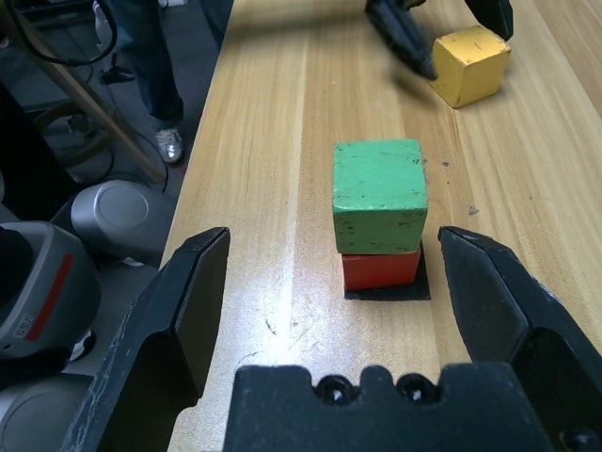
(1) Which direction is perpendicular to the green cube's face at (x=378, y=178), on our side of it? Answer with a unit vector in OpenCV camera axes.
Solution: x=-0.10, y=-0.56, z=-0.82
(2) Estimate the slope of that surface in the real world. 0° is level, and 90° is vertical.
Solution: 2°
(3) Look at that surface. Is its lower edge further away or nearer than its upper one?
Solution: nearer
